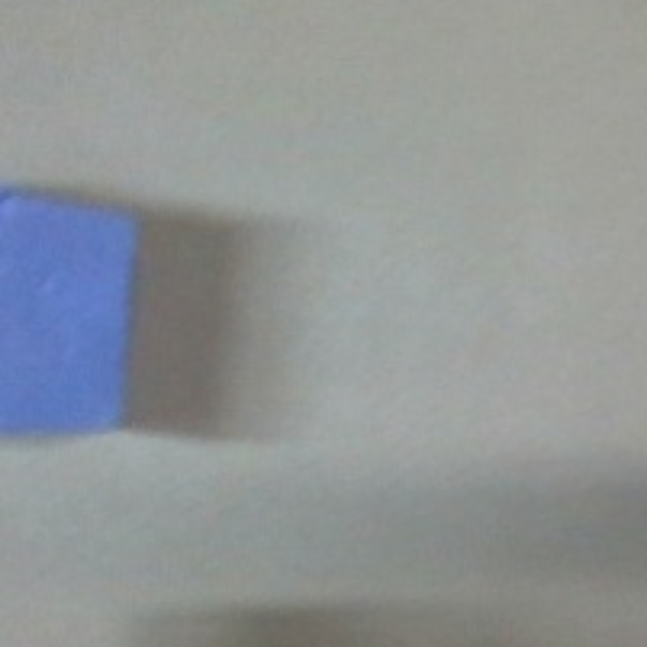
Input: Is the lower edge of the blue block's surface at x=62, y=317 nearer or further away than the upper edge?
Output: further away
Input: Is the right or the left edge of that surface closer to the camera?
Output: the left edge
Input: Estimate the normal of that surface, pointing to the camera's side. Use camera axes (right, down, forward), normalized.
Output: x=0.81, y=0.13, z=-0.58
